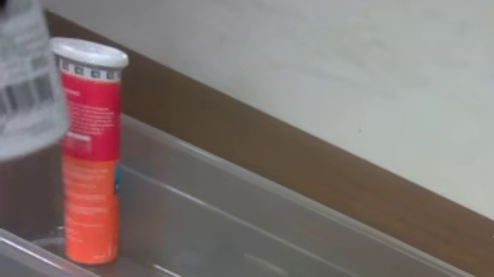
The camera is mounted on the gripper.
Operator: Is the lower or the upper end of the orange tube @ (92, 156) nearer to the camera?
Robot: Upper
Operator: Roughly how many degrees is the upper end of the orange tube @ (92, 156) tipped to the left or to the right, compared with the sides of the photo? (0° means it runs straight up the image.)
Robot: Right by 1°
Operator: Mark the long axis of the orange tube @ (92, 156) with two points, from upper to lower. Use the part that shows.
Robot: (94, 43) and (89, 264)
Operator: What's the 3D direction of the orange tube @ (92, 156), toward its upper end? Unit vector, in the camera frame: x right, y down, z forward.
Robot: x=0.19, y=-0.91, z=-0.38
